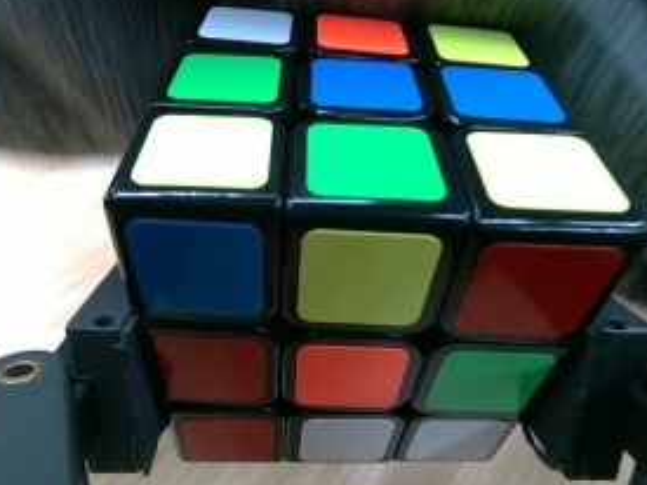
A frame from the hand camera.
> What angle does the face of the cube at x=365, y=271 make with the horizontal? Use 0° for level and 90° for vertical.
87 degrees.
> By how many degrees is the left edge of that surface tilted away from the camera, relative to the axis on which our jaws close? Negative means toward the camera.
2
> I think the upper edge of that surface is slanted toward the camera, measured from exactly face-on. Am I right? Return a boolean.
True
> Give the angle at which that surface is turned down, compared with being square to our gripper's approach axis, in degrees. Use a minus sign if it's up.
25
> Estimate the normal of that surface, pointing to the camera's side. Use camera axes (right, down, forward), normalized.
x=0.02, y=0.64, z=-0.77
